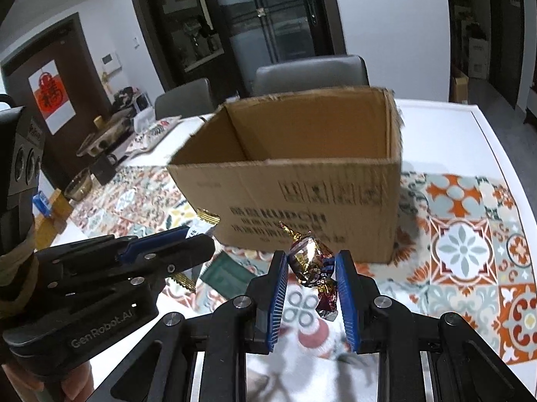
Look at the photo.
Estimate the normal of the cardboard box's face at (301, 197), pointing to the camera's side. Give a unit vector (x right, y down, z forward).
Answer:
x=-0.34, y=0.74, z=-0.58
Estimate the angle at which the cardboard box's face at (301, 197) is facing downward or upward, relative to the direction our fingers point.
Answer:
33 deg down.
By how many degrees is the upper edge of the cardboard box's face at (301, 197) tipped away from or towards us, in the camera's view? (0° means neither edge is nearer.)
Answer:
49 deg towards.
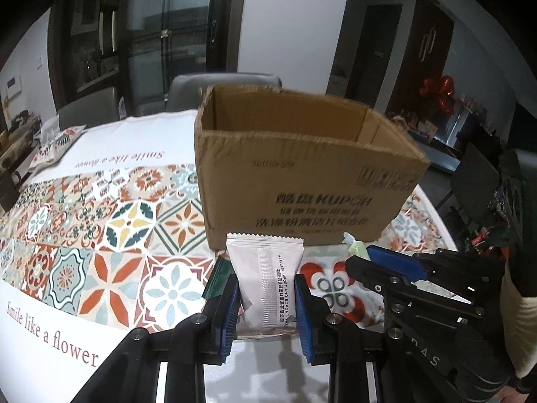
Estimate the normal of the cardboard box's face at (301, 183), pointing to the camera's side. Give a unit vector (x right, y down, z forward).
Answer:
x=0.12, y=0.72, z=-0.68
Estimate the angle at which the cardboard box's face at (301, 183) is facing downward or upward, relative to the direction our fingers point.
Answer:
39 deg down.
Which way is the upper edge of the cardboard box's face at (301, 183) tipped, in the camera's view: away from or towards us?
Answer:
Towards.
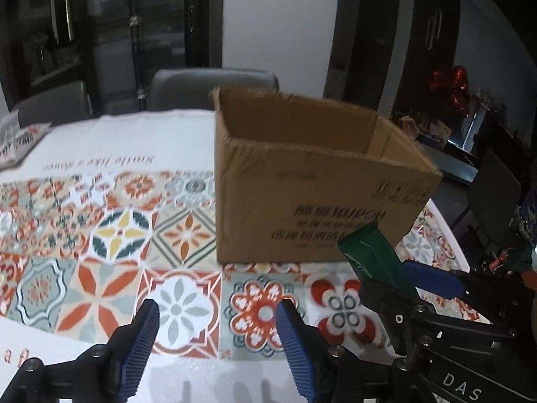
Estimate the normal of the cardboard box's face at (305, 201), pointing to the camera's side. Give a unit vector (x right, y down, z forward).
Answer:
x=0.15, y=0.68, z=-0.72
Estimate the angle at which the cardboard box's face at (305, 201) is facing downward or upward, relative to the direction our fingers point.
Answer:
37 deg down.
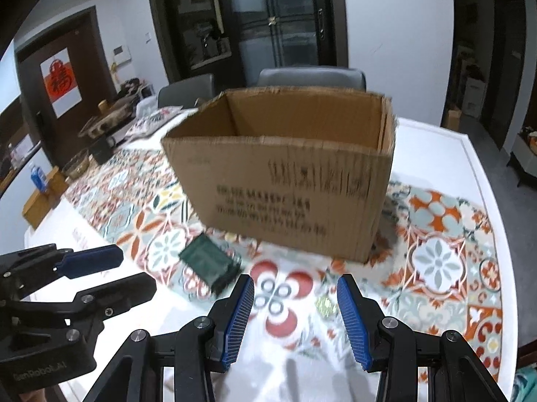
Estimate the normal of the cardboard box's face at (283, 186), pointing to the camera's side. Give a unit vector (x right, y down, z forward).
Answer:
x=-0.39, y=0.70, z=-0.60
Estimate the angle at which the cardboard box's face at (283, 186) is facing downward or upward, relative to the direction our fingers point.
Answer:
37 deg down.
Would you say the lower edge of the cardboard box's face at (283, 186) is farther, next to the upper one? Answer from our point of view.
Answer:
Yes.
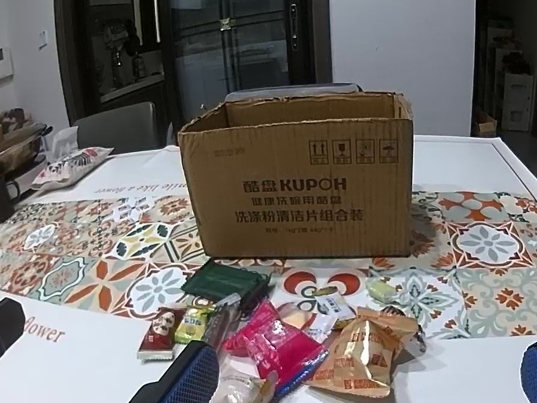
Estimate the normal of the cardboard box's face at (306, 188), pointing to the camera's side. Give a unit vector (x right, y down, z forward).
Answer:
x=-0.23, y=0.47, z=-0.85
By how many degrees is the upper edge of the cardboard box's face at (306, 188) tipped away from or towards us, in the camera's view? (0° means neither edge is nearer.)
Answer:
26 deg towards.
